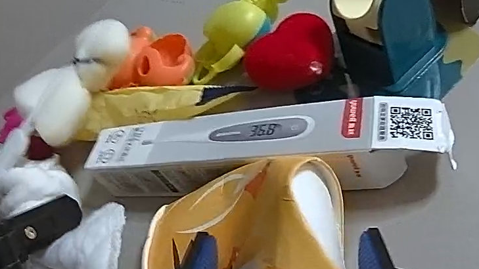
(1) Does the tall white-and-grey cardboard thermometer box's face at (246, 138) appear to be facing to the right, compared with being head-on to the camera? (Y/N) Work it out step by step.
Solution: Normal (right, down, forward): [-0.42, -0.62, -0.66]
Result: N
